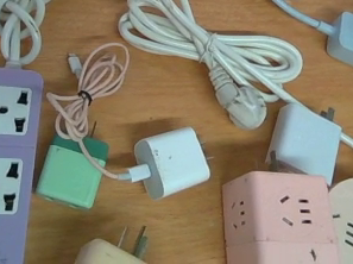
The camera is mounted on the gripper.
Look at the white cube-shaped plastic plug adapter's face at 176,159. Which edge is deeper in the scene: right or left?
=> The right edge.
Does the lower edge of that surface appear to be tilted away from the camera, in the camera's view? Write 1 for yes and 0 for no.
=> 0
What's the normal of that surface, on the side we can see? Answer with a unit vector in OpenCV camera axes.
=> (0.43, -0.31, -0.84)
